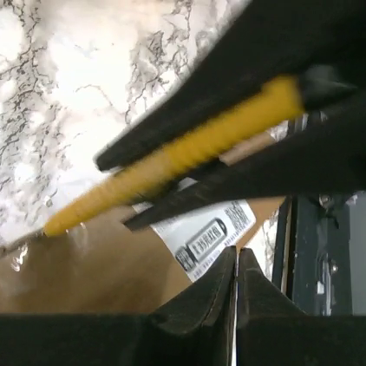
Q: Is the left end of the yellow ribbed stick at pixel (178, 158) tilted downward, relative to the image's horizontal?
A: Yep
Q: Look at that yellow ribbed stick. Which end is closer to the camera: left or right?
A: Right
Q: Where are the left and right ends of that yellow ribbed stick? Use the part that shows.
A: (43, 230) and (302, 92)
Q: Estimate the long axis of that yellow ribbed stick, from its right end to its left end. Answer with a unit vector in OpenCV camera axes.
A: x=-0.70, y=0.35, z=0.62
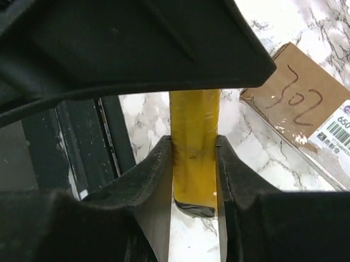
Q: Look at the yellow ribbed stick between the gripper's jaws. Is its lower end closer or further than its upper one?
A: Further
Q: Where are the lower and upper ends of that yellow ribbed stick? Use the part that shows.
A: (194, 209) and (195, 89)
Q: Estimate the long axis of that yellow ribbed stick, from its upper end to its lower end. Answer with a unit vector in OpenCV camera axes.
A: x=0.03, y=0.82, z=0.57
